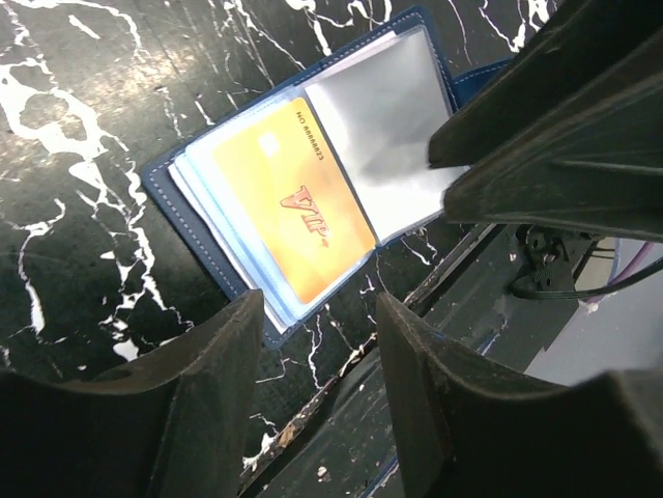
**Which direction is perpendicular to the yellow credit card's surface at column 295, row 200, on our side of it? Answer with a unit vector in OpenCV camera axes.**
x=0.54, y=0.09, z=-0.84

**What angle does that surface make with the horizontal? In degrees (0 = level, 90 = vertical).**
1°

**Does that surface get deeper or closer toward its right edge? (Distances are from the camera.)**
deeper

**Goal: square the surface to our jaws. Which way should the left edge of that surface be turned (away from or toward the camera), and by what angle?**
turn it 31° away from the camera

